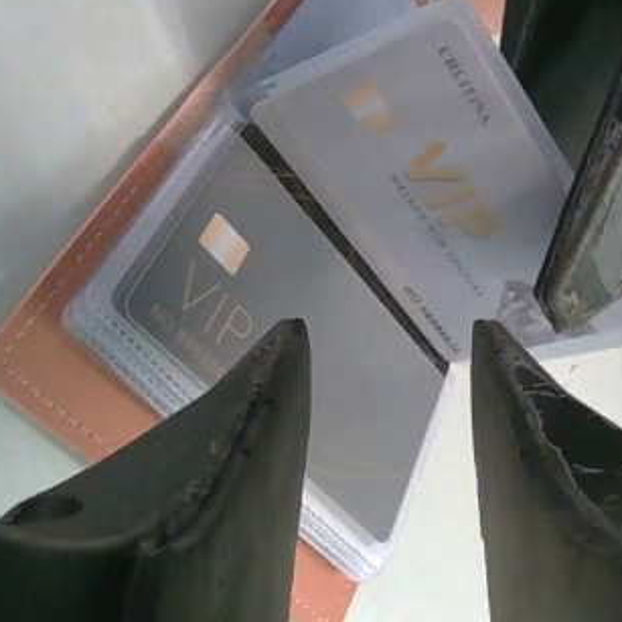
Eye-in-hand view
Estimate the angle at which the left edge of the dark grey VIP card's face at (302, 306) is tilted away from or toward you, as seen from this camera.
toward me by 44°
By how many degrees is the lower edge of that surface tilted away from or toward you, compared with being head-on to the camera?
toward me by 9°
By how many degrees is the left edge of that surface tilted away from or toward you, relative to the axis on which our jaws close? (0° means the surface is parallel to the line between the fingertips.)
toward me by 50°
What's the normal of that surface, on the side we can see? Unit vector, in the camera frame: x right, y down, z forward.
(0.70, -0.11, -0.71)
